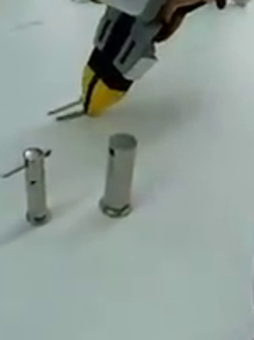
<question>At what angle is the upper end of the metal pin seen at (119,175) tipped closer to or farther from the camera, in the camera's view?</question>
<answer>Closer by 43 deg.</answer>
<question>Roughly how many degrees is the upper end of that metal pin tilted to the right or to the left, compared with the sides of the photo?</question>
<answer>Right by 6 deg.</answer>
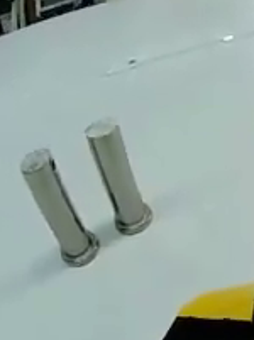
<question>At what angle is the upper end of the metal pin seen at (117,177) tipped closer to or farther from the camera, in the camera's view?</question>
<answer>Closer by 34 deg.</answer>
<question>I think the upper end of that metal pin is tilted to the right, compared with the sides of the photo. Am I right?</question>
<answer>No.</answer>
